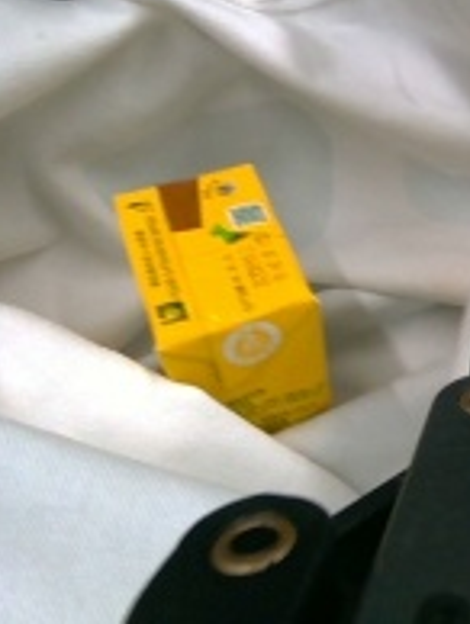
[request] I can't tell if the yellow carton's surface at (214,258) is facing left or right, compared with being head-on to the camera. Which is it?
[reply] left
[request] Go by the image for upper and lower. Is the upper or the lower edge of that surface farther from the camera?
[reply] the upper edge
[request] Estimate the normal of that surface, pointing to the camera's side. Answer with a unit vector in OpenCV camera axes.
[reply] (-0.20, -0.64, -0.74)
